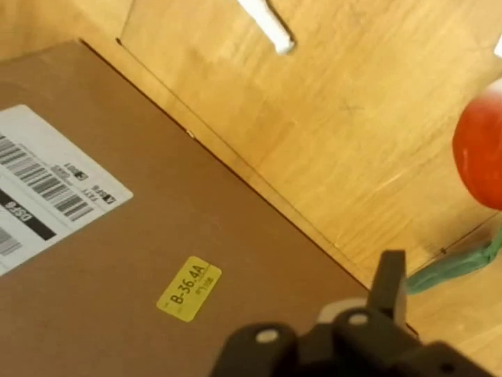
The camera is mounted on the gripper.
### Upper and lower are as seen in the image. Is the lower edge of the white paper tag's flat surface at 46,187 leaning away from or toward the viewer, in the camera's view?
Toward.

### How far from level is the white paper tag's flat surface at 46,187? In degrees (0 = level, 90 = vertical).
88°.

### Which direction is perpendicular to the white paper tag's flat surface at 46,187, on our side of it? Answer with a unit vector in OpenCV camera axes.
[0.32, -0.58, -0.75]

